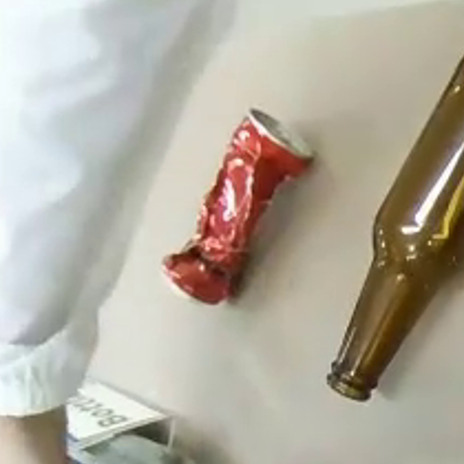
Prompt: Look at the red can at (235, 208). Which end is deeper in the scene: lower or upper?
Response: Lower.

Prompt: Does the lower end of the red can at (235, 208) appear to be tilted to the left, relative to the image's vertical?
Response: Yes.

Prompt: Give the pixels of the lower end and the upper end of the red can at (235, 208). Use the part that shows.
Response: (194, 298) and (279, 120)

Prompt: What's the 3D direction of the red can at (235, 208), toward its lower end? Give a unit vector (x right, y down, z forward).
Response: [-0.41, 0.87, 0.29]

